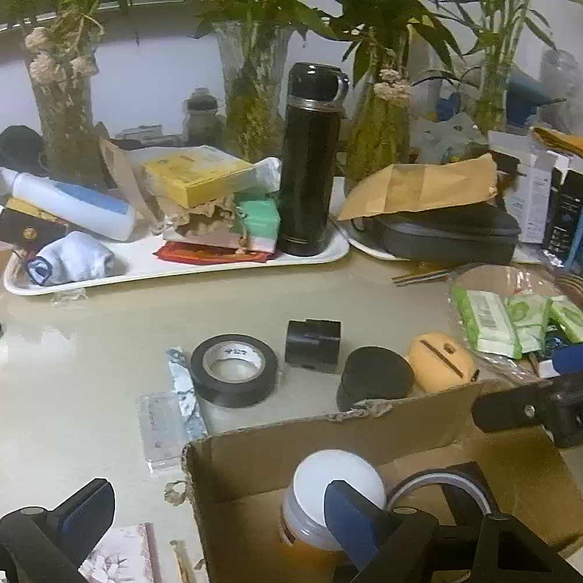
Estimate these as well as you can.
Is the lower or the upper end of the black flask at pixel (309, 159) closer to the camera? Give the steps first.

Ends: upper (315, 63); lower (301, 257)
Axis, lower to upper (right, down, forward): x=0.08, y=-0.82, z=-0.57
Result: upper

